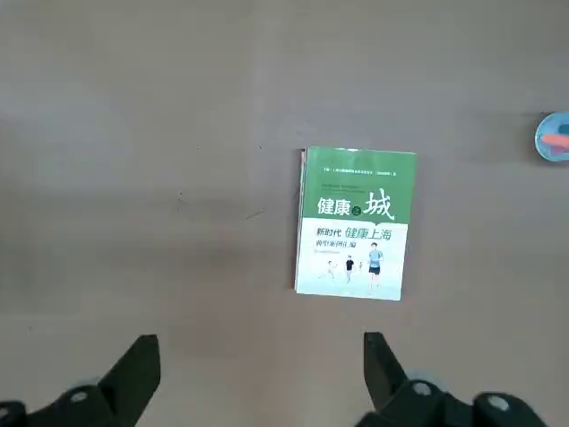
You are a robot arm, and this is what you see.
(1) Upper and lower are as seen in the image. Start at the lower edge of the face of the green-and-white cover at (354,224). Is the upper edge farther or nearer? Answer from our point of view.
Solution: nearer
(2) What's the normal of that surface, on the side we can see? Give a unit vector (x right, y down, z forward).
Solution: [0.02, 0.14, -0.99]
